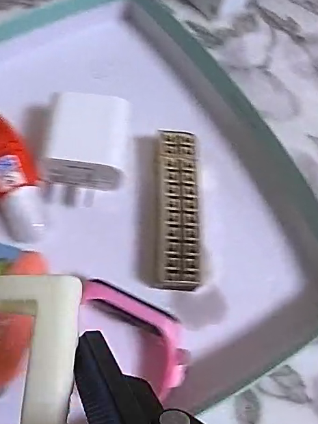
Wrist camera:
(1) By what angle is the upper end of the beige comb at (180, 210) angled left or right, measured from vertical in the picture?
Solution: 3° left
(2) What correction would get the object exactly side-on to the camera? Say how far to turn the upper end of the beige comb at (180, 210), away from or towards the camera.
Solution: Turn it 23° towards the camera
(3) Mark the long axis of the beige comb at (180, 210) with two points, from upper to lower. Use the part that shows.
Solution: (173, 130) and (183, 291)
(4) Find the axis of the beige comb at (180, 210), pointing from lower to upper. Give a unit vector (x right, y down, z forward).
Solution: x=-0.04, y=-0.93, z=0.38
